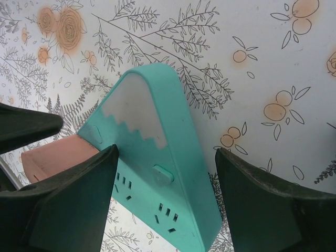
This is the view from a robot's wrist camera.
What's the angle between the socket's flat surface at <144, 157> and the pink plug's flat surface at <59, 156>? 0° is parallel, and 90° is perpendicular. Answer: 90 degrees
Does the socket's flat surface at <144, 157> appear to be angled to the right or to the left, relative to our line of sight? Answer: to the left
